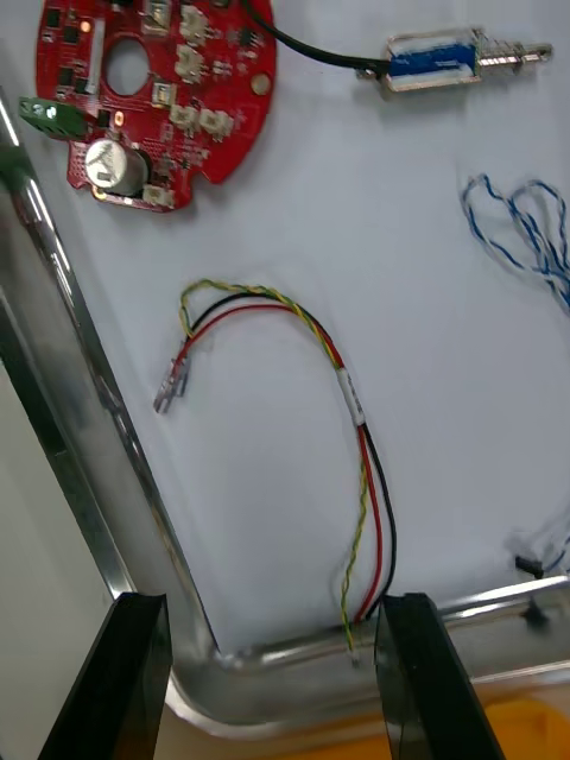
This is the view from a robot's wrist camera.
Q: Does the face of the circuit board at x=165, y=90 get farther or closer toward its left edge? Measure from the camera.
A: Farther.
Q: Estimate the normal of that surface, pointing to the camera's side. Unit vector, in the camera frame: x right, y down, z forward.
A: (-0.23, 0.20, -0.95)
